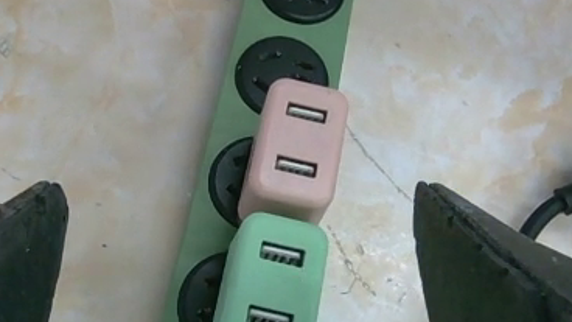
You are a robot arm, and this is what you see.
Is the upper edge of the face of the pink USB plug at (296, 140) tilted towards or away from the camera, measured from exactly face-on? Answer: away
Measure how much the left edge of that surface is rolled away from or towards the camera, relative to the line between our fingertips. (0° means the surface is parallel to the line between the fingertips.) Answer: 4° towards
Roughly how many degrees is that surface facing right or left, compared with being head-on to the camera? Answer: 10° right
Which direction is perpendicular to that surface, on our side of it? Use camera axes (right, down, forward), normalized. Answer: (0.14, -0.36, -0.92)
